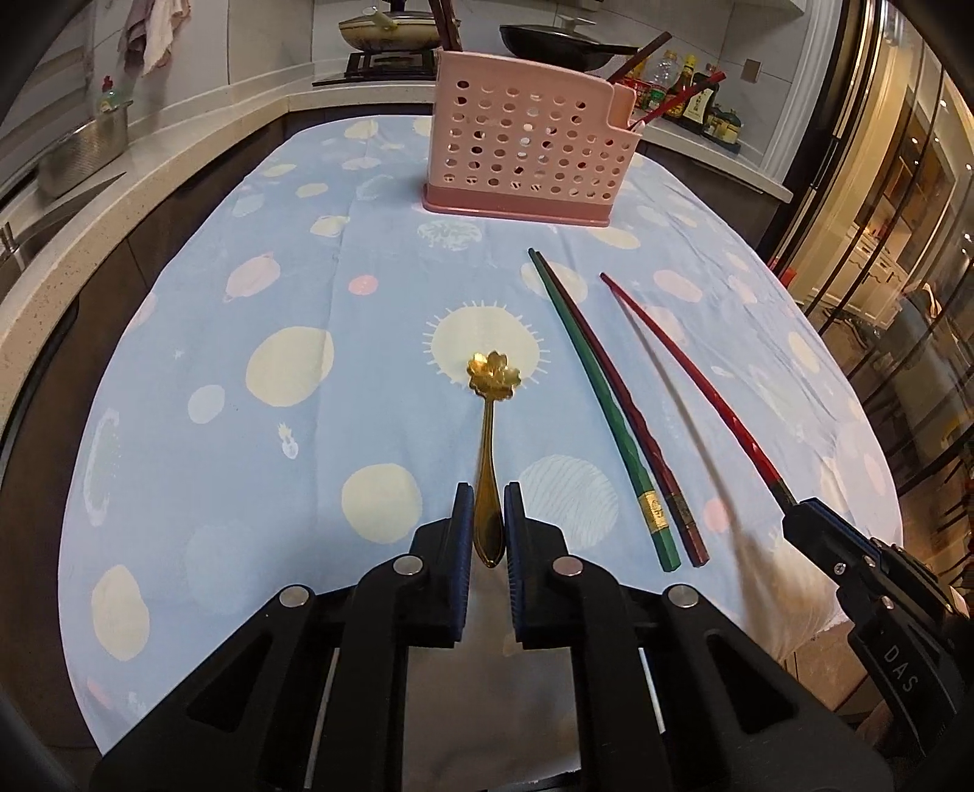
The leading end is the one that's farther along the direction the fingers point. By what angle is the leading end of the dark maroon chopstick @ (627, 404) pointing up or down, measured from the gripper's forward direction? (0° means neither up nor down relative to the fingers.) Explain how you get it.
Ends: upper (536, 251); lower (701, 565)
Axis, lower to upper (right, down, forward): x=-0.26, y=-0.80, z=0.55
Fingers: x=-0.01, y=-0.27, z=0.96
Result: 40 degrees up
